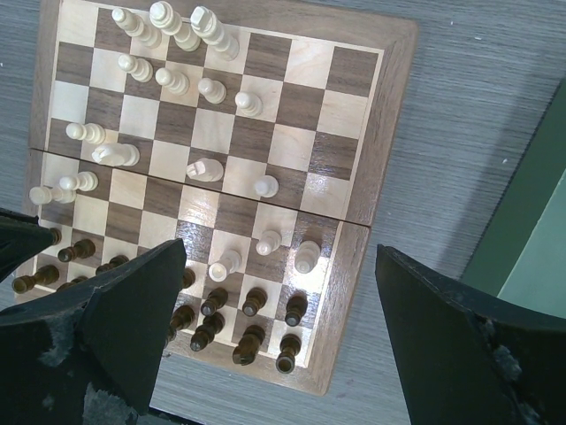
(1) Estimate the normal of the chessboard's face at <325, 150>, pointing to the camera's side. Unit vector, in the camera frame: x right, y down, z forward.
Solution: x=-0.16, y=0.13, z=-0.98
